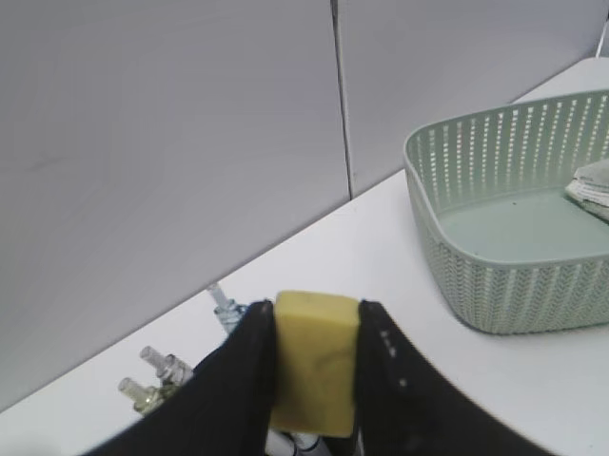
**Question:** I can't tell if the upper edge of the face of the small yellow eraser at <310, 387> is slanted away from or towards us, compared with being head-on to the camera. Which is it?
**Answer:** towards

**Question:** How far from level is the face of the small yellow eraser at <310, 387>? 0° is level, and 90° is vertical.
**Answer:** 64°

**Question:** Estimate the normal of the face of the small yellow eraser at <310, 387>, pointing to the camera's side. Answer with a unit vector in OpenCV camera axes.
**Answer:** (-0.01, 0.31, -0.95)

